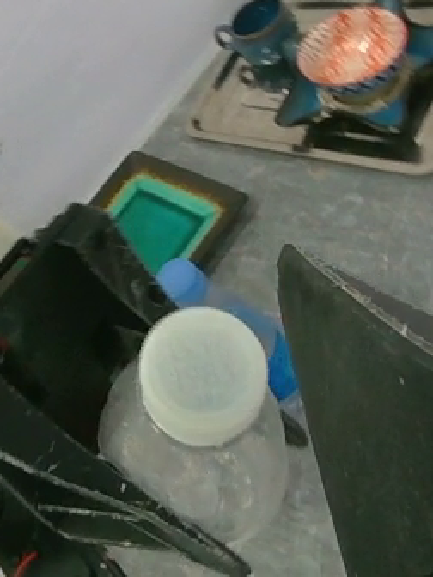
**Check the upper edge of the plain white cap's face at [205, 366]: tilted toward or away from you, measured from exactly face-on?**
away from me

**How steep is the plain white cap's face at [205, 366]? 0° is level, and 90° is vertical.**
31°

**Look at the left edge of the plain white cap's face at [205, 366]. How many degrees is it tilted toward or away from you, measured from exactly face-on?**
toward me by 5°

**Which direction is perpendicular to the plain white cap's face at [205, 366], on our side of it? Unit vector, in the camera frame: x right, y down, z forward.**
(0.10, -0.39, -0.91)

